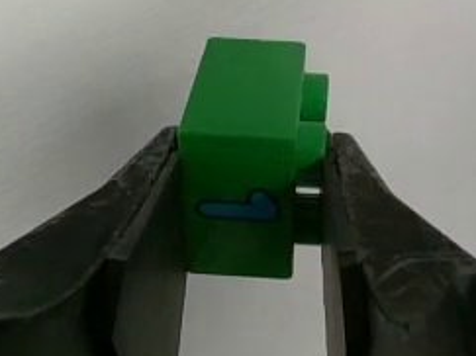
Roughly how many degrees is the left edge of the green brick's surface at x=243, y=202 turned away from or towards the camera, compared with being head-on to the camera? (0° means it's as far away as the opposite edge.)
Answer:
Away from the camera by 7°.
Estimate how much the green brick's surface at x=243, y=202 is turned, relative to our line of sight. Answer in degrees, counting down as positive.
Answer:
42
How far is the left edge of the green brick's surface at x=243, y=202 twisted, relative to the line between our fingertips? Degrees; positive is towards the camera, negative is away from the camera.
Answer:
-3
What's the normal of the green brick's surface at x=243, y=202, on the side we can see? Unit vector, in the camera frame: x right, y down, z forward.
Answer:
[-0.10, 0.64, -0.76]
